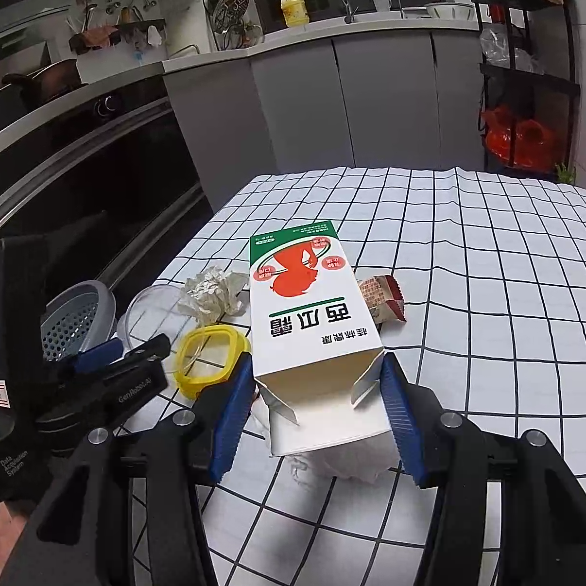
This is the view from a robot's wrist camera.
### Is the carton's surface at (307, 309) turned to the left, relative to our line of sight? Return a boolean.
True

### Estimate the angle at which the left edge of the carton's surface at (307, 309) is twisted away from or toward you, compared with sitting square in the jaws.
11 degrees away from me.

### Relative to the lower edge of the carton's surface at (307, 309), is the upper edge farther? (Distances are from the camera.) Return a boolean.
True

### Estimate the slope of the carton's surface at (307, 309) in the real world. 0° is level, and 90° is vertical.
0 degrees.

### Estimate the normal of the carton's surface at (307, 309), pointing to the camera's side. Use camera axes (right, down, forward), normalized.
[-0.24, -0.71, -0.66]

